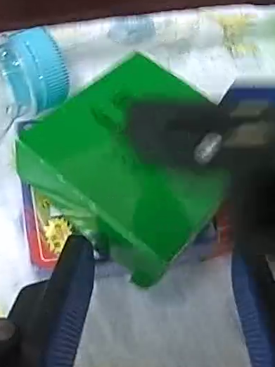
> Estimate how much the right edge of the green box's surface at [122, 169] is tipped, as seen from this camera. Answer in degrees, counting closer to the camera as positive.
-13
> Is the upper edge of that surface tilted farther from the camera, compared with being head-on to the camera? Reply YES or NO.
YES
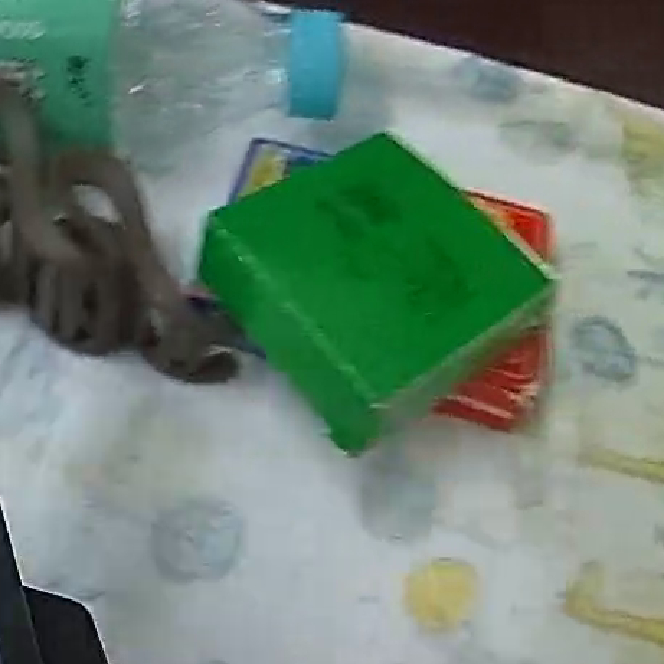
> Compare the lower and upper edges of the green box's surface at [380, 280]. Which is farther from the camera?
the upper edge
